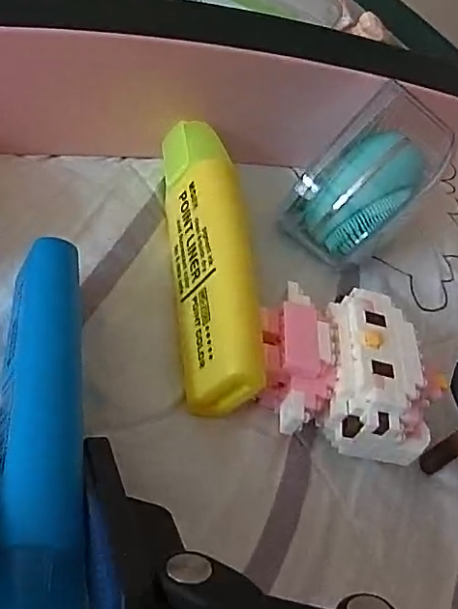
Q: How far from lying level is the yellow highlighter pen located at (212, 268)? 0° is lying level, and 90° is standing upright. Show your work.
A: Ends: upper (186, 120); lower (229, 417)
Axis, lower to upper (right, down, forward): (-0.12, -0.80, 0.59)
Up: (0.37, -0.63, -0.68)
Result: 3°
